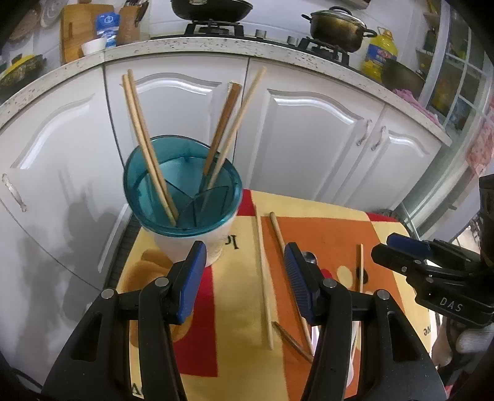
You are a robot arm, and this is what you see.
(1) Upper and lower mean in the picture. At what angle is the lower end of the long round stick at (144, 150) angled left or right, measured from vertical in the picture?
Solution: 18° right
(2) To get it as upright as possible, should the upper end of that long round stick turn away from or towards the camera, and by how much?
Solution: turn it 27° towards the camera
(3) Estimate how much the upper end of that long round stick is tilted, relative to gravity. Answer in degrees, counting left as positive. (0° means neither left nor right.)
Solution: 8
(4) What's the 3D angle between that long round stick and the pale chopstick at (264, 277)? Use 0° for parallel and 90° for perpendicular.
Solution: 70°
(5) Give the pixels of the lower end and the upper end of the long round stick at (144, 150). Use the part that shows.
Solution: (174, 225) and (125, 74)
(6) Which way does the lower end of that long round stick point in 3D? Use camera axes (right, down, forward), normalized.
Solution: x=0.19, y=0.86, z=0.46
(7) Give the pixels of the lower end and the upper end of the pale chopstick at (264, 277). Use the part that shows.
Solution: (270, 350) and (257, 204)
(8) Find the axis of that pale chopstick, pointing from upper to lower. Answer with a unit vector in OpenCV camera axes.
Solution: x=0.05, y=0.75, z=-0.66
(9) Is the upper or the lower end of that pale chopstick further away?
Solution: upper
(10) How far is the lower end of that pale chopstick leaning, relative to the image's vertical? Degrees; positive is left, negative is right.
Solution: -5
